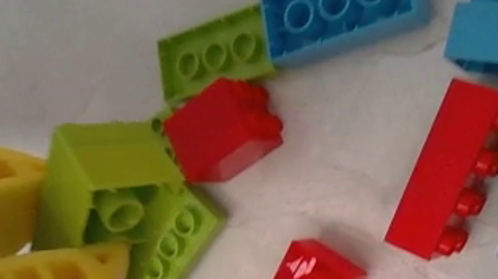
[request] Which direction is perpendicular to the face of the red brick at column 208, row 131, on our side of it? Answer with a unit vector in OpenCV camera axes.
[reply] [-0.52, -0.05, -0.85]
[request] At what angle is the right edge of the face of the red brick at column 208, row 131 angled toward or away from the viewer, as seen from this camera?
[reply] 35 degrees toward the viewer.
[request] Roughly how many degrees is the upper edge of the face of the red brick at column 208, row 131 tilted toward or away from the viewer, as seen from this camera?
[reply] 4 degrees away from the viewer.
